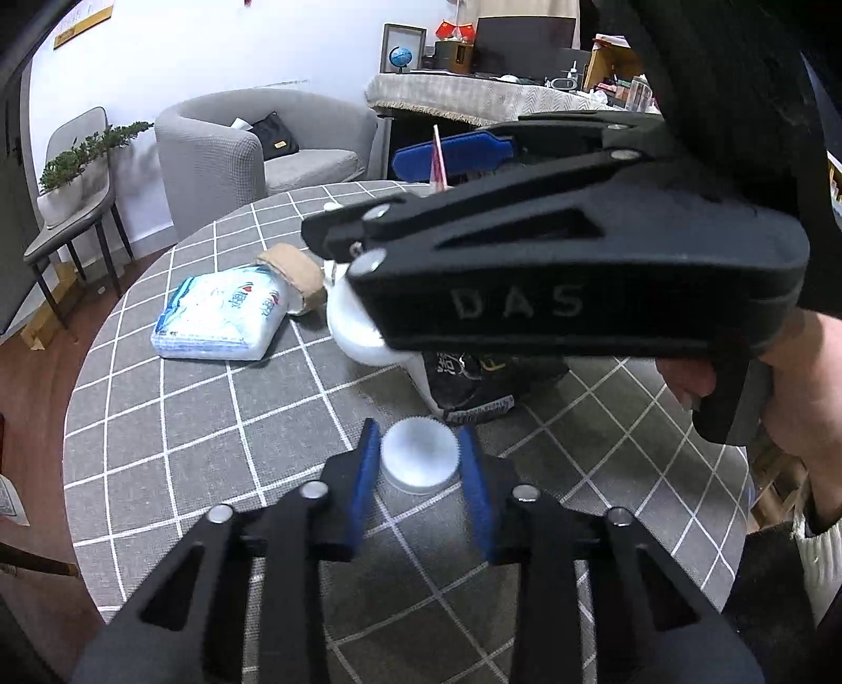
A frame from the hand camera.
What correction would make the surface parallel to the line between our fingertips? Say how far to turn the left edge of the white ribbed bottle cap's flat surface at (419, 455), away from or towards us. Turn it 2° away from us.
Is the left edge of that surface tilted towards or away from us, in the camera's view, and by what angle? 3° towards.
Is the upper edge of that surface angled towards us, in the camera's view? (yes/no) No.
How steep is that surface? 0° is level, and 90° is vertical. 9°.
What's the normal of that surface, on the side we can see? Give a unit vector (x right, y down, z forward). x=0.05, y=-0.58, z=-0.81
